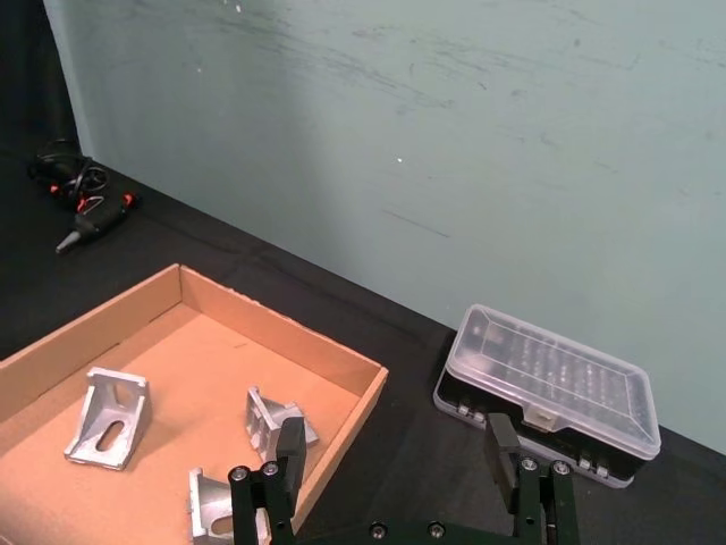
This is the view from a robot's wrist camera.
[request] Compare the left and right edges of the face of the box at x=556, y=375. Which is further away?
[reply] right
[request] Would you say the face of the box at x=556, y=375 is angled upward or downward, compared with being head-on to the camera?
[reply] up
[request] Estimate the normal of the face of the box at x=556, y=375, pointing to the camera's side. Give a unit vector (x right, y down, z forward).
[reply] [0.18, -0.80, -0.58]
